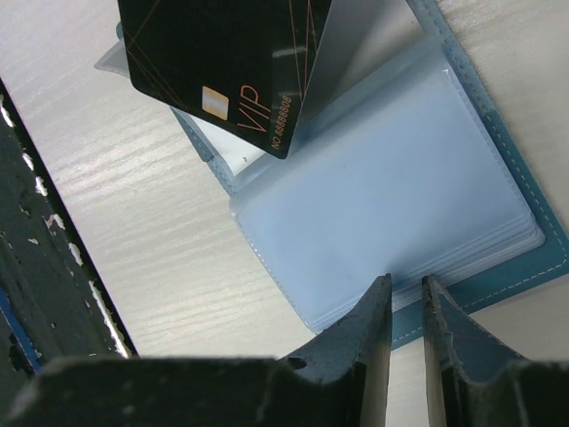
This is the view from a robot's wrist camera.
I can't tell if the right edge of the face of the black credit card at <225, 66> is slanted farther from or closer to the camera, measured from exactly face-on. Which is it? closer
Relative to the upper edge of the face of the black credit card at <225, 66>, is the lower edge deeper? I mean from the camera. yes
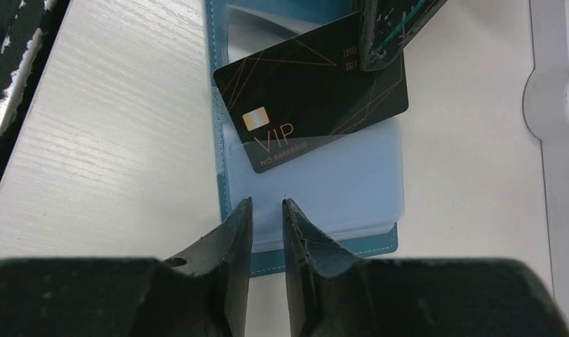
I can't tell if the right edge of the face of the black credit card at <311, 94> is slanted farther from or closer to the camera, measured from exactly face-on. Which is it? farther
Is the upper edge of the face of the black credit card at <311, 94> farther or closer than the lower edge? closer
